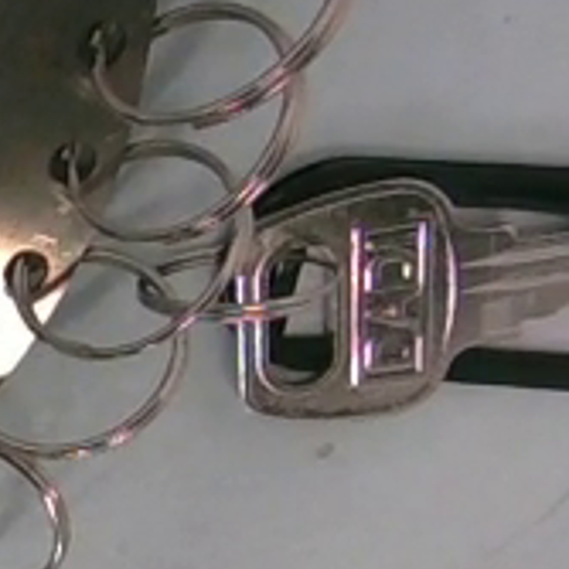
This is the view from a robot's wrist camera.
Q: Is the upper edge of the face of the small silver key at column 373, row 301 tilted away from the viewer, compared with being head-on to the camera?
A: No.
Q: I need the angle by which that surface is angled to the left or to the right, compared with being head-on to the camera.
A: Right by 17°.
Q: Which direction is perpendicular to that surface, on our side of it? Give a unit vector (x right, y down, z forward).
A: x=0.24, y=0.29, z=-0.93
